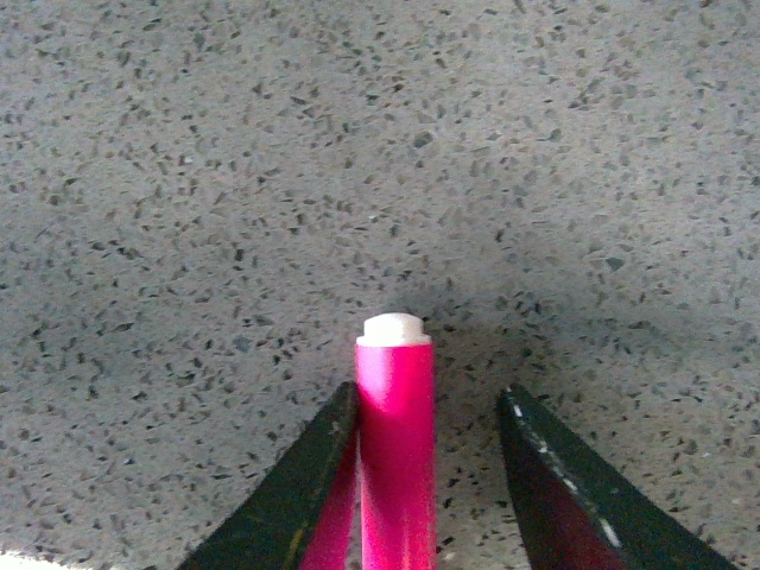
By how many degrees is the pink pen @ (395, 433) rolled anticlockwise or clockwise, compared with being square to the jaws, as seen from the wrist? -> 1° anticlockwise
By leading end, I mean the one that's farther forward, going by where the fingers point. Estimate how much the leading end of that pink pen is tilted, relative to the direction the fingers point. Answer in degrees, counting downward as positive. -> -60
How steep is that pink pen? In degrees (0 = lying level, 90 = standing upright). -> 4°
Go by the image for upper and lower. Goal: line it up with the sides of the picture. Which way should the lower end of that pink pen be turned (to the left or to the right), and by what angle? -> 0°
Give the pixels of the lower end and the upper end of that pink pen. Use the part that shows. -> (394, 569) and (396, 314)
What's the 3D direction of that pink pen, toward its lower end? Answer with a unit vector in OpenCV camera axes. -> x=-0.01, y=1.00, z=-0.01
